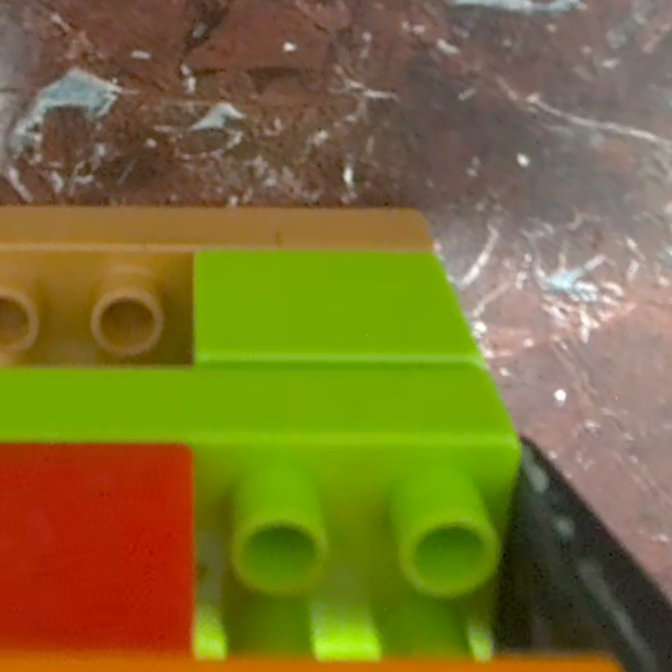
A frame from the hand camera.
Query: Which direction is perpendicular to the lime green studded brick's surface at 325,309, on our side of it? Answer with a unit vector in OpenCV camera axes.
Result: (0.08, -0.79, -0.61)
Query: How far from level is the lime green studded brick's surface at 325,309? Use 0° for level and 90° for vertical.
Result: 90 deg
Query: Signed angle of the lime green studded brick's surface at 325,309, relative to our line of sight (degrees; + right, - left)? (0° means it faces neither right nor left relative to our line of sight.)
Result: 7
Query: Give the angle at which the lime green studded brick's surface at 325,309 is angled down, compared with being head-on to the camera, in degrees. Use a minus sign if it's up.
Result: -53
